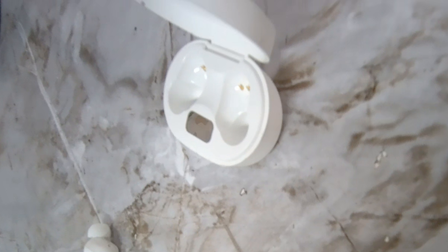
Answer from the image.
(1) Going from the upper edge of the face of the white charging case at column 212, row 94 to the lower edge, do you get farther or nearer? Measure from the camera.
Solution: Nearer.
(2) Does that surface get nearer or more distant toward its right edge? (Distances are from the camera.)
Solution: Nearer.
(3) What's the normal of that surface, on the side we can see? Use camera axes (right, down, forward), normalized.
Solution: [-0.67, -0.23, -0.70]
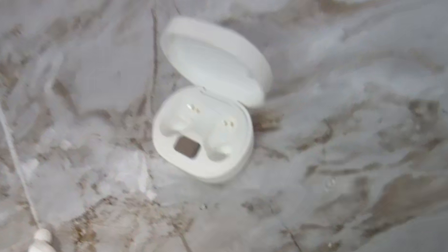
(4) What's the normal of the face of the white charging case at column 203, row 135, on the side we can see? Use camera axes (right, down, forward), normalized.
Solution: [-0.26, -0.53, -0.81]
